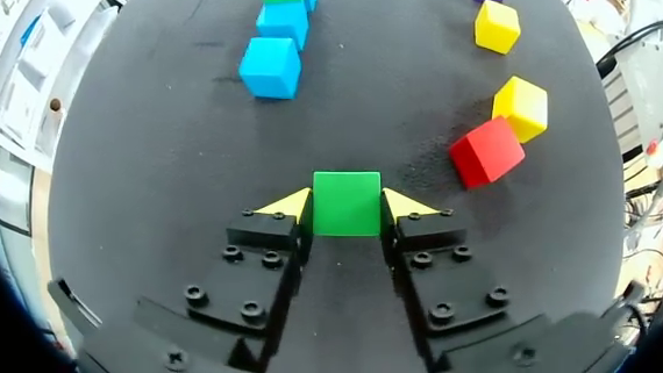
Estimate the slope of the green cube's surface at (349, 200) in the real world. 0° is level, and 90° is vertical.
2 degrees
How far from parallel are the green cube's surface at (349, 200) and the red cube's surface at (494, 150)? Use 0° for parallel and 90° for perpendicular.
3 degrees
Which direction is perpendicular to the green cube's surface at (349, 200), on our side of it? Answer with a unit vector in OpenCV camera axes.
(-0.07, -0.12, -0.99)
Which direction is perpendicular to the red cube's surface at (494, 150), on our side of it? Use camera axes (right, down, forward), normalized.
(-0.11, -0.11, -0.99)
